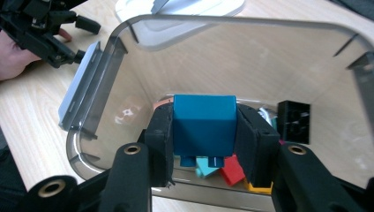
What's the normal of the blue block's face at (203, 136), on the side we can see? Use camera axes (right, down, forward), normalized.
(-0.05, 0.19, -0.98)
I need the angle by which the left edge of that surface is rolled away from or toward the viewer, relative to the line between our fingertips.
3° away
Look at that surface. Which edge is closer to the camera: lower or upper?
upper
